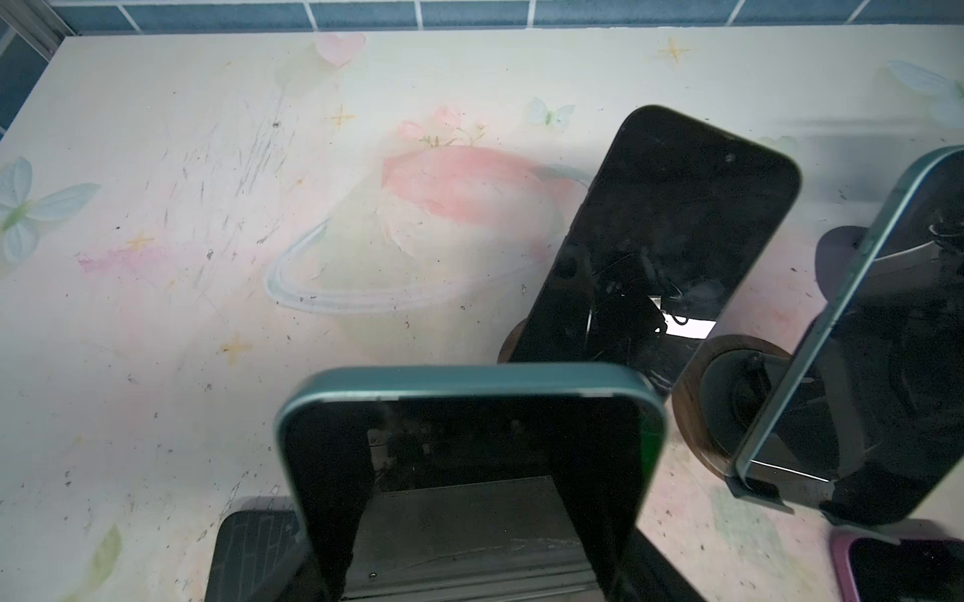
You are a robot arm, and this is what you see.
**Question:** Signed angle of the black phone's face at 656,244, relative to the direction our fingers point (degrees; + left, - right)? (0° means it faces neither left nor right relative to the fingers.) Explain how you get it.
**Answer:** Normal (right, down, forward): x=-0.25, y=0.11, z=-0.96
Fingers: x=-0.05, y=-0.38, z=0.92
Result: 18

